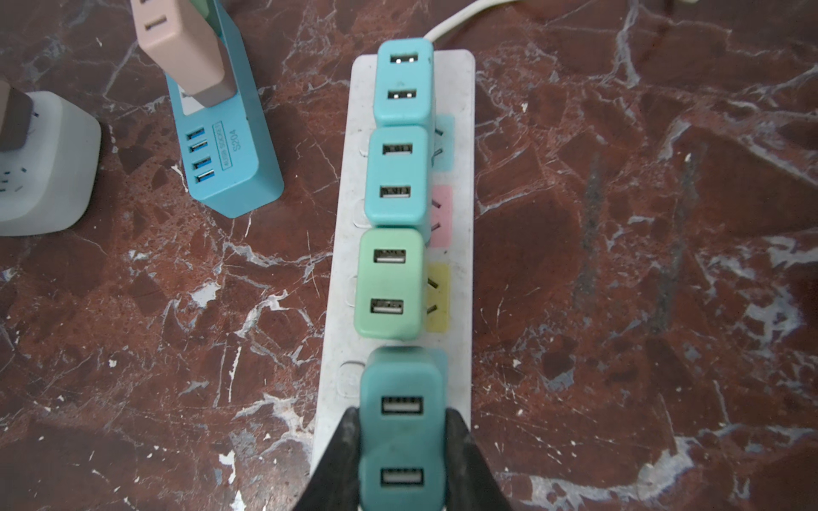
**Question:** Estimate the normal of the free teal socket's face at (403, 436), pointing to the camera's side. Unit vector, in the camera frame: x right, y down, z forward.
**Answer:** x=0.04, y=-0.16, z=-0.99

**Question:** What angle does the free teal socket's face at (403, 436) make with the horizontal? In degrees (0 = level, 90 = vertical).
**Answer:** 8°.

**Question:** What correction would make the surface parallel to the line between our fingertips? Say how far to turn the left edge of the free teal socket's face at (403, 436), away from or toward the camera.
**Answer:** 0°.

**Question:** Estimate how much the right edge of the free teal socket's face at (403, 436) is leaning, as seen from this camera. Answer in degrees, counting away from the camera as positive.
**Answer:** 1

